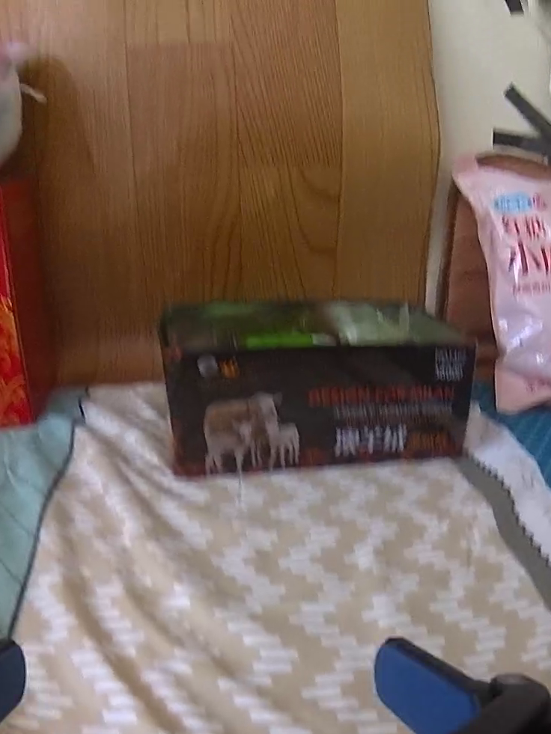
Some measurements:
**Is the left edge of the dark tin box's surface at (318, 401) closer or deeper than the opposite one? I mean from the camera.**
closer

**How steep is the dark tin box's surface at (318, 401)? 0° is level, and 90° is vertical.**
87°

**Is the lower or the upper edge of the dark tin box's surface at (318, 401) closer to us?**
upper

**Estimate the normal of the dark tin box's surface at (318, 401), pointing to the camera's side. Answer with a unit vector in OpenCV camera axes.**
x=0.20, y=0.30, z=-0.93

